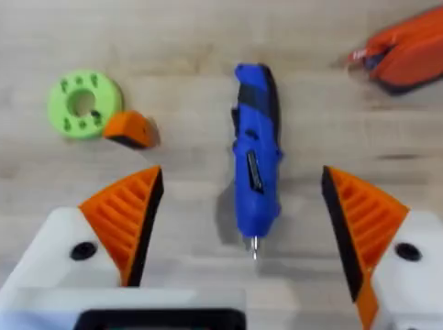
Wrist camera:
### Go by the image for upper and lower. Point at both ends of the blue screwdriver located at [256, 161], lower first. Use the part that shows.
[252, 258] and [259, 63]

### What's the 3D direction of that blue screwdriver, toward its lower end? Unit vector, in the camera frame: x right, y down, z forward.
[-0.05, 0.99, -0.16]

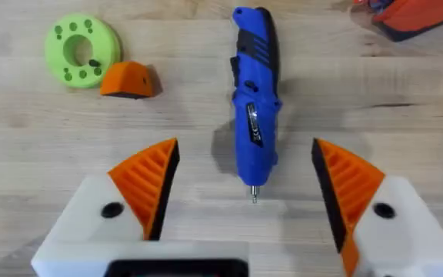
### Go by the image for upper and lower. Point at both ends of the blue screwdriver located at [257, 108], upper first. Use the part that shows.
[259, 7] and [255, 202]

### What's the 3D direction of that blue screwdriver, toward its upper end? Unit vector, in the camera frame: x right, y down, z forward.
[0.01, -1.00, -0.05]

